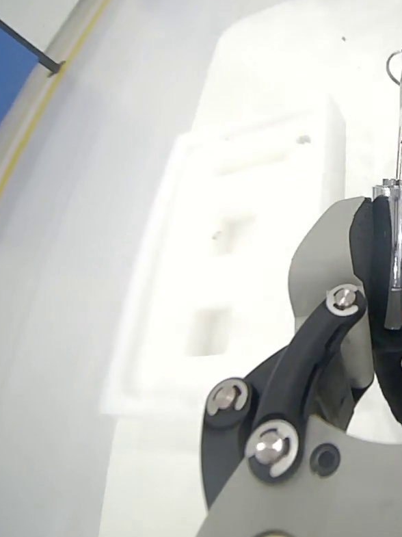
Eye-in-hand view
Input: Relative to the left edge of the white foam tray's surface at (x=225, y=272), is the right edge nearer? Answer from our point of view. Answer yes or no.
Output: yes
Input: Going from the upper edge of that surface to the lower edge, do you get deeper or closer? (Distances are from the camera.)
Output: closer
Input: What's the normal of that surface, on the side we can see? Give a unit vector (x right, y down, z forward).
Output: x=-0.68, y=-0.35, z=-0.64
